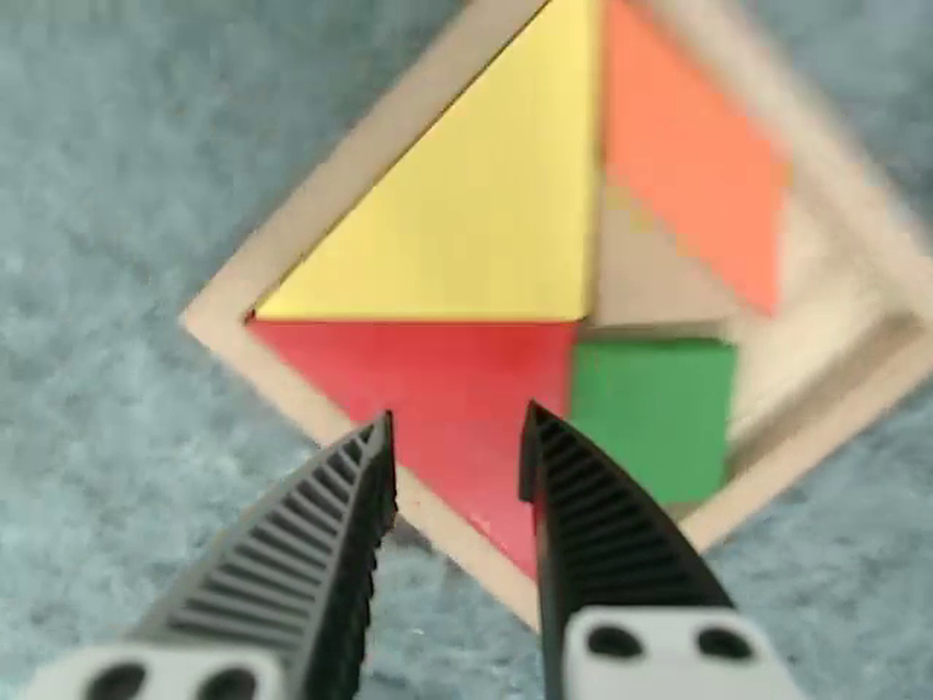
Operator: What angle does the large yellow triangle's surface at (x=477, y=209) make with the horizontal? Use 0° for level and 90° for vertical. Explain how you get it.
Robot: Normal (right, down, forward): [-0.01, 0.29, -0.96]
Up: [-0.01, 0.27, -0.96]
Result: 1°
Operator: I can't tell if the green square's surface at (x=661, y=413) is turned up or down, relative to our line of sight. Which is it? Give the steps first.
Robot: Normal (right, down, forward): [-0.02, 0.32, -0.95]
Result: down
